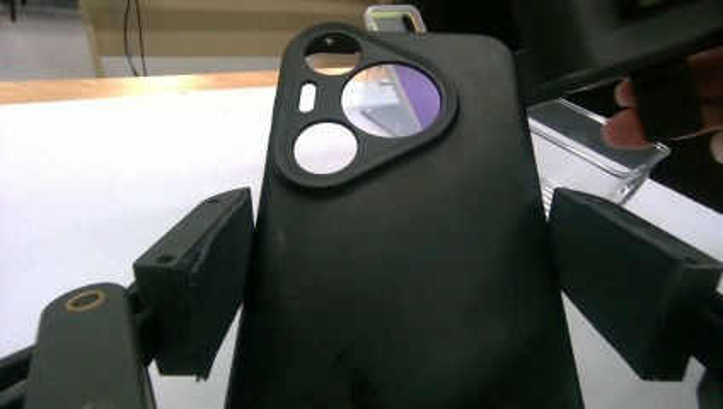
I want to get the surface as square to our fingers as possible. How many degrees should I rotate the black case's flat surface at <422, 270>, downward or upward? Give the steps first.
Normal (right, down, forward): x=-0.02, y=-0.30, z=-0.95
Fingers: x=0.00, y=-0.32, z=0.95
Result: turn it 36° down
